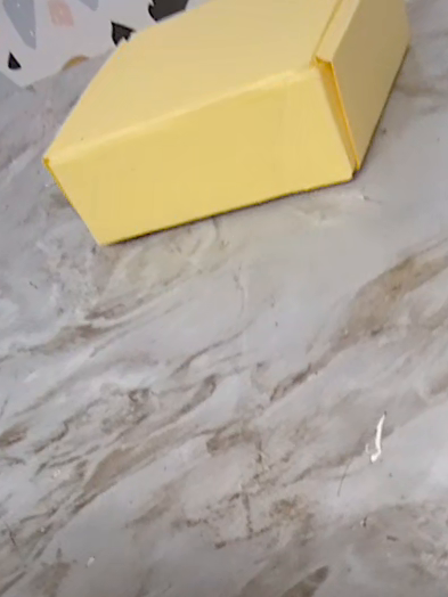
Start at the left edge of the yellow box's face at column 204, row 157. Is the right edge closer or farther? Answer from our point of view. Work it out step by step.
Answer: Normal (right, down, forward): [-0.38, 0.58, -0.72]
Result: Closer.
